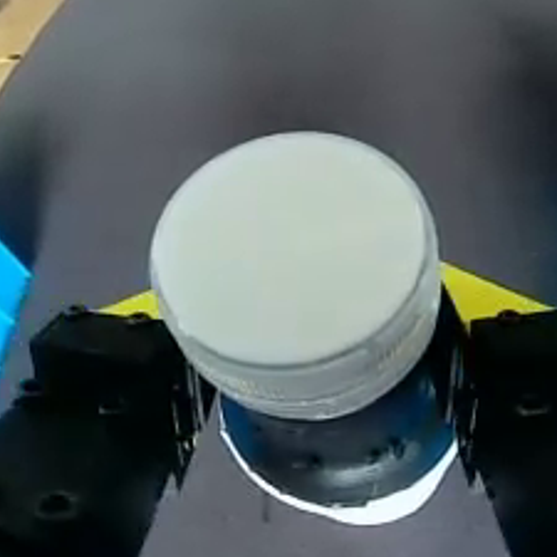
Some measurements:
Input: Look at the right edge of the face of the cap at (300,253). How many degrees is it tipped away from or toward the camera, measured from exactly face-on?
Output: Toward by 5°
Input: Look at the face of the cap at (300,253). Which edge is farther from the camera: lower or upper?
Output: Upper
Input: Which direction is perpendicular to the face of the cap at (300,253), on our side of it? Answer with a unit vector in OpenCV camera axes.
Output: (-0.11, -0.35, -0.93)
